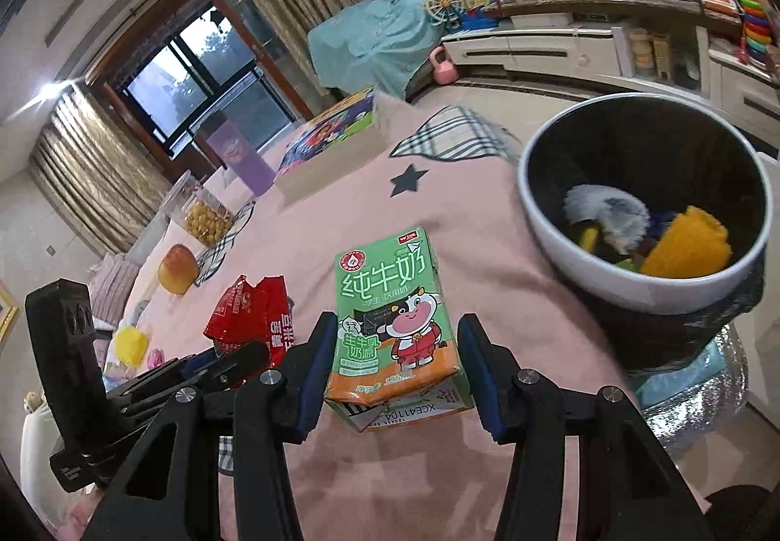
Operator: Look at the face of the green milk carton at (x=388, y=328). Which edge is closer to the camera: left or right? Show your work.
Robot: Normal (right, down, forward): (-0.31, -0.60, -0.73)
Result: right
